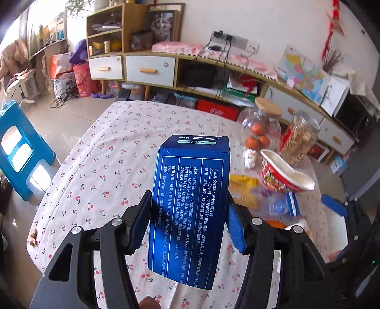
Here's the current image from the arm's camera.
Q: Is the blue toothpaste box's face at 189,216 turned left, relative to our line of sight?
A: Yes.
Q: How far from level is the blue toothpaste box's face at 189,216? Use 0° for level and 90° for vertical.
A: 32 deg.
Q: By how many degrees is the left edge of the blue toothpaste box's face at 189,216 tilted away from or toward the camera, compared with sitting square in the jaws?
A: Away by 13 deg.
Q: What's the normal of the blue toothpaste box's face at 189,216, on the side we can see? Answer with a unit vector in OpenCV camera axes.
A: x=-0.20, y=-0.25, z=-0.95
